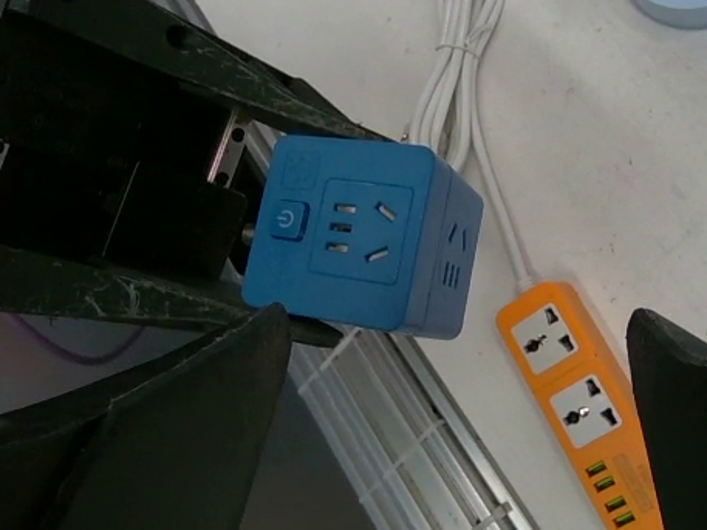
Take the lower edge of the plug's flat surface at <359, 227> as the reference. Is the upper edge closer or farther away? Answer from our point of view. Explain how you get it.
Normal (right, down, forward): [-0.45, -0.15, -0.88]
Result: Farther away.
